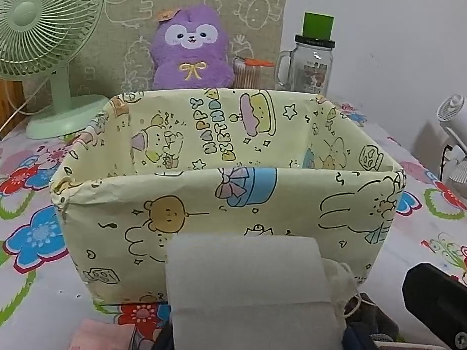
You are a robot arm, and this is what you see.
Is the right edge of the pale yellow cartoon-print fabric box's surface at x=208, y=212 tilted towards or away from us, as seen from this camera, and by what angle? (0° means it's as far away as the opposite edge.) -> 6° away
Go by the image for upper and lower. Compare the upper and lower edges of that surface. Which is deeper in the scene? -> lower
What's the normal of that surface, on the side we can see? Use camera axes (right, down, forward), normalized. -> (0.15, 0.51, -0.85)
